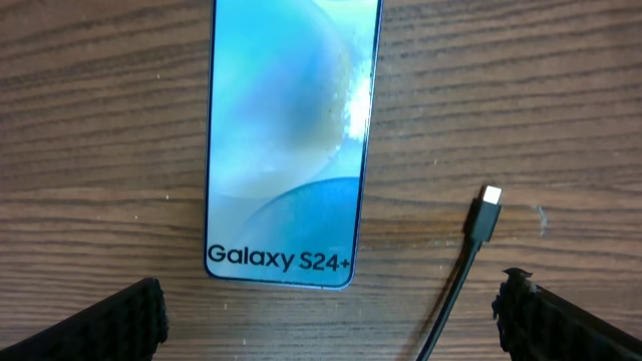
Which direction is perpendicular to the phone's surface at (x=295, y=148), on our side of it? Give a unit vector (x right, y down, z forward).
(0.01, 0.16, -0.99)
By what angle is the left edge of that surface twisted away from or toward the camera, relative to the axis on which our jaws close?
toward the camera by 1°
